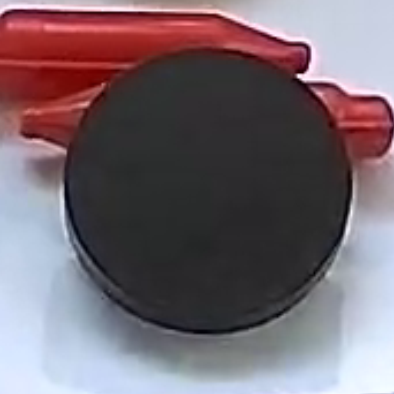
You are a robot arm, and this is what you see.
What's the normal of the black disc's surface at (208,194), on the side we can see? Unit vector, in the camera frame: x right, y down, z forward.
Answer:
(0.04, -0.31, -0.95)
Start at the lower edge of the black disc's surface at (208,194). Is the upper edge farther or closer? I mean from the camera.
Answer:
farther
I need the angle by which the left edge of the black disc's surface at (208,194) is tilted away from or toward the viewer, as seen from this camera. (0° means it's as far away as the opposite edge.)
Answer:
3° toward
